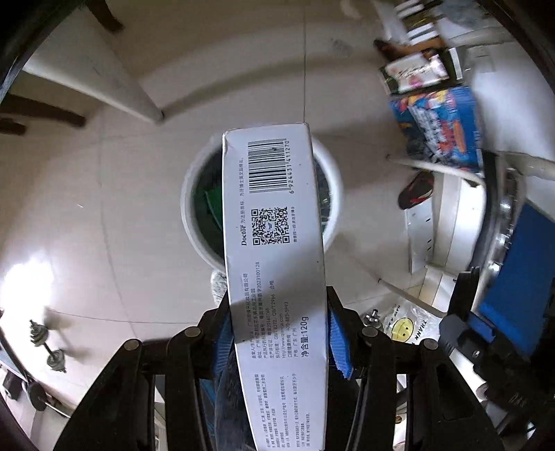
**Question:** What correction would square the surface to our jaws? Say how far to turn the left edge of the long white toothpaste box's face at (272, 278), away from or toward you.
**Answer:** turn it 2° toward me

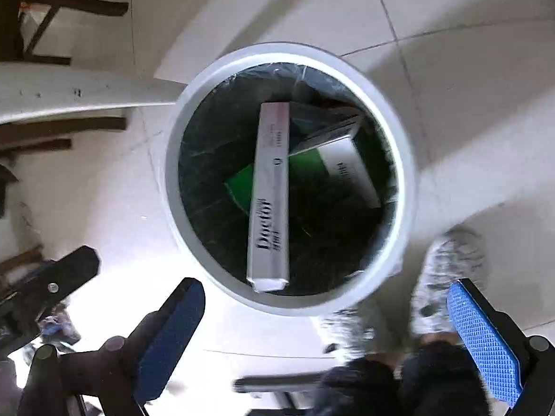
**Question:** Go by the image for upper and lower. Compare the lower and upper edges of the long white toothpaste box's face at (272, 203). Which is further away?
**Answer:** the upper edge

